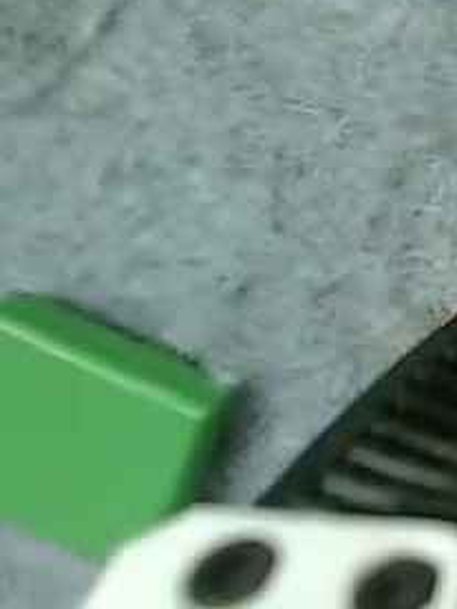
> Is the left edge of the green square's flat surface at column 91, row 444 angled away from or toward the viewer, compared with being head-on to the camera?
away
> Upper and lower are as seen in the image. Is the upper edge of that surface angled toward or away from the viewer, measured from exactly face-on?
toward
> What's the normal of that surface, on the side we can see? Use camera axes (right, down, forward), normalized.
[-0.48, 0.40, -0.78]
